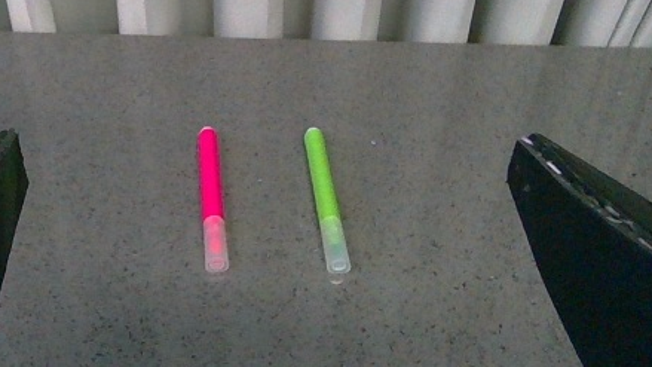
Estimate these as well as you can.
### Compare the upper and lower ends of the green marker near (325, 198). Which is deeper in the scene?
Upper.

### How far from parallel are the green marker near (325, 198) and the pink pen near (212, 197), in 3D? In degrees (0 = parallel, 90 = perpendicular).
4 degrees.

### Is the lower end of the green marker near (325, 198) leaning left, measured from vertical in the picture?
No.

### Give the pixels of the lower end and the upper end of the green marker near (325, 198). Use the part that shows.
(340, 274) and (311, 128)

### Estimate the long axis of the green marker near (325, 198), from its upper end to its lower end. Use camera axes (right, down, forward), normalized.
[0.14, 0.72, -0.68]

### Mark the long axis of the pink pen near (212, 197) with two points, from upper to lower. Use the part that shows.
(206, 126) and (217, 272)

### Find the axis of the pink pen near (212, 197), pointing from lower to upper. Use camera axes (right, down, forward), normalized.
[-0.20, -0.72, 0.66]

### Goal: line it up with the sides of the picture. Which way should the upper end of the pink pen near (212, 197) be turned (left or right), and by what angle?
Turn it 4 degrees right.

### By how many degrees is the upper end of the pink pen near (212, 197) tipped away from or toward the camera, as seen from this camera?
43 degrees away.

